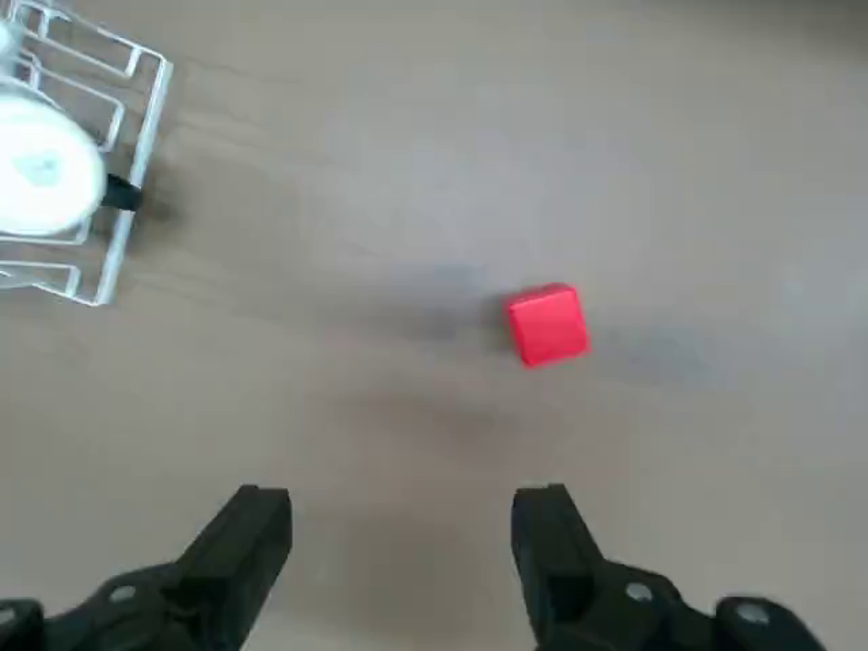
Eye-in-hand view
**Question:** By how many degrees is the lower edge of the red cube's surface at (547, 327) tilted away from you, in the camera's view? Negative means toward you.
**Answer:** 6

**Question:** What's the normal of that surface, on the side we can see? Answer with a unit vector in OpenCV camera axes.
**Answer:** x=0.00, y=0.11, z=-0.99

